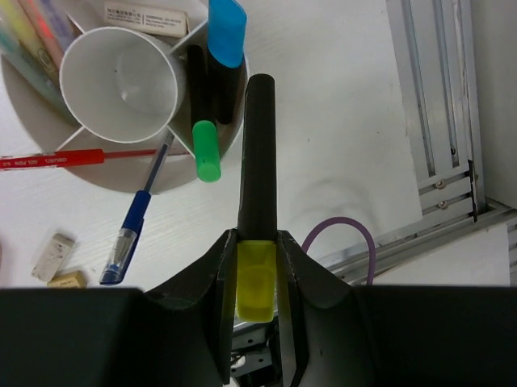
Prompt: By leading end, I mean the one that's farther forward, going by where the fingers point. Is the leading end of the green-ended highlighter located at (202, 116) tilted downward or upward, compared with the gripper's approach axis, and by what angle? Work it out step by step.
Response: Ends: upper (194, 45); lower (209, 182)
Axis, lower to upper (right, down, forward): [-0.16, -0.90, 0.41]
Fingers: [0.00, -0.76, 0.65]
Result: 16° up

